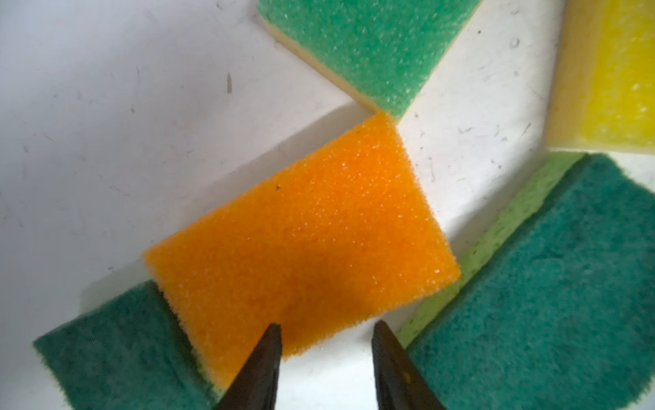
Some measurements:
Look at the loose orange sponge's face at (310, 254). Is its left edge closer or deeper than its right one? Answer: deeper
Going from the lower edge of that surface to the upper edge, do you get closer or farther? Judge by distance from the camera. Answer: closer
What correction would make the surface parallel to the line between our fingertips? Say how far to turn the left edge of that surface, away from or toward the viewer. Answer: turn it toward the viewer by 6°
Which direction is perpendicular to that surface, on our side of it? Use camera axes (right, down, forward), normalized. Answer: [-0.09, 0.10, -0.99]
